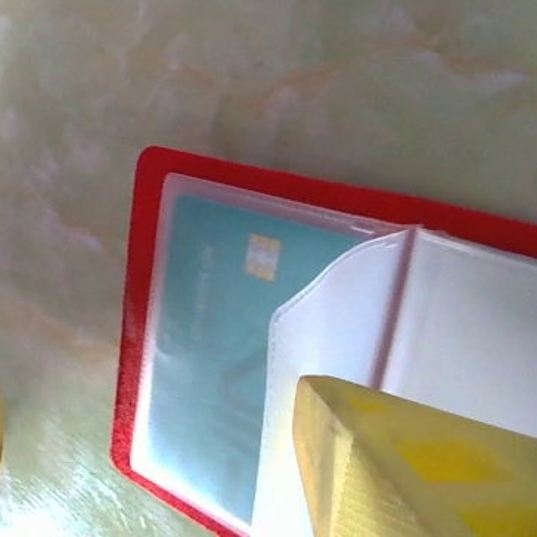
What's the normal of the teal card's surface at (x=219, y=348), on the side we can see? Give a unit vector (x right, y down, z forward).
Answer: [-0.49, 0.19, -0.85]
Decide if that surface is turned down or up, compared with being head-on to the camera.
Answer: down
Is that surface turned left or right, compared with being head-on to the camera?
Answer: left
